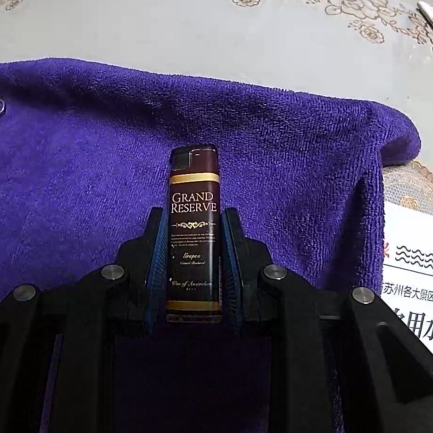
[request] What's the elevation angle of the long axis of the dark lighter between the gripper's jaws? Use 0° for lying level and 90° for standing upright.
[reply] 1 degree
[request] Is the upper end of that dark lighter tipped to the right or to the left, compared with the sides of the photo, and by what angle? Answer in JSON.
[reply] {"direction": "right", "degrees": 1}
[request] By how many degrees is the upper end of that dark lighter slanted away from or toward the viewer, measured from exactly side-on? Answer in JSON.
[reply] {"direction": "away", "degrees": 14}
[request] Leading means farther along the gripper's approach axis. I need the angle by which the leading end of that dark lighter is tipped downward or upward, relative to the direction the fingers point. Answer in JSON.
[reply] {"direction": "up", "degrees": 45}
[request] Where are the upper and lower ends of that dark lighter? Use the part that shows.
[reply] (195, 144) and (192, 323)
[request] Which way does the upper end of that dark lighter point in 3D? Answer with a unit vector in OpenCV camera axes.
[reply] [-0.01, -0.96, 0.28]
